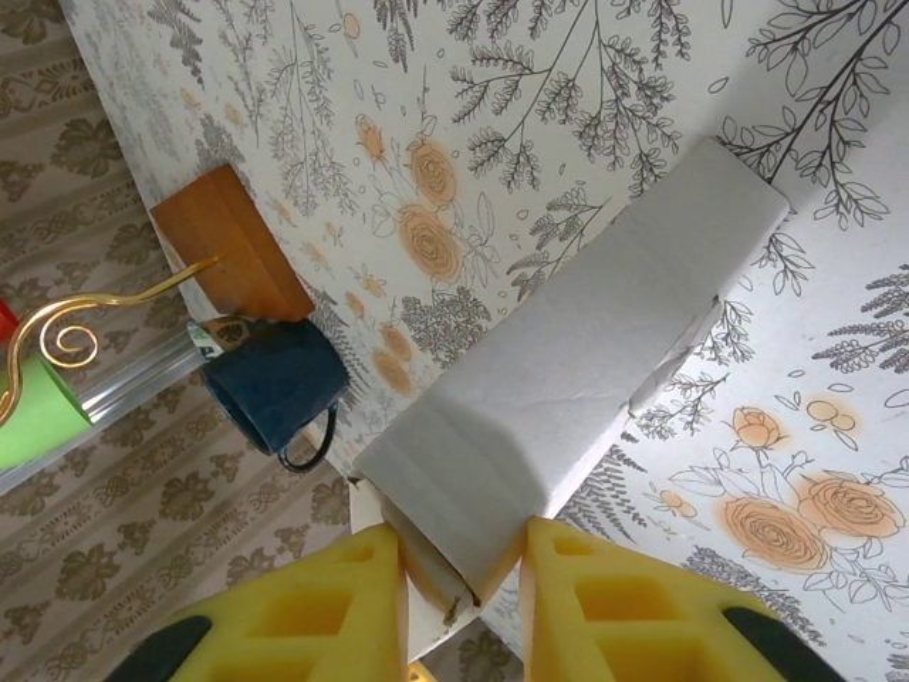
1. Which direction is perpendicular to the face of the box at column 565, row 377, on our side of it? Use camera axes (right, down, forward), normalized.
x=0.20, y=-0.45, z=-0.87
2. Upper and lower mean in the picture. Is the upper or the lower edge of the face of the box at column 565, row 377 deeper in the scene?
upper
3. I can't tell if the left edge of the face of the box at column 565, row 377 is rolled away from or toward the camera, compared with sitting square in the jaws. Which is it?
toward
